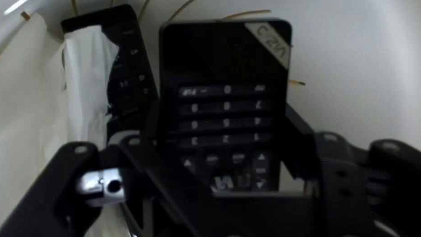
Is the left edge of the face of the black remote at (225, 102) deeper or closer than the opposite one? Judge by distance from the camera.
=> Closer.
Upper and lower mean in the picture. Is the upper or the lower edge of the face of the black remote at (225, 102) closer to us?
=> Upper.
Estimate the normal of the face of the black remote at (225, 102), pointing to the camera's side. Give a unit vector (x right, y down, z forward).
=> (0.19, 0.29, -0.94)
